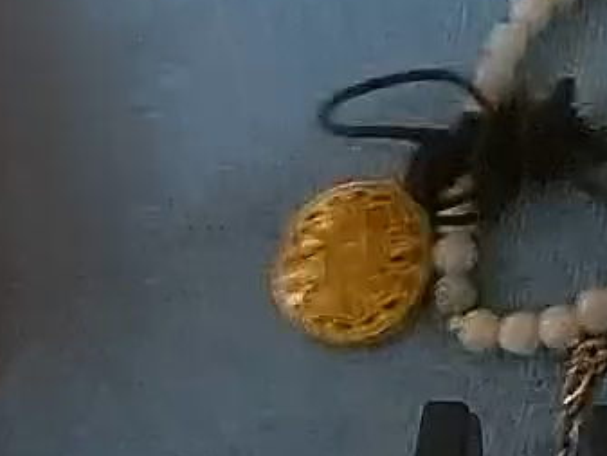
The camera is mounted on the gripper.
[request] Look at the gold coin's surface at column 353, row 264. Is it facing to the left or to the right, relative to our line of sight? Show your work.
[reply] Normal (right, down, forward): x=-0.48, y=-0.30, z=-0.82
Result: left
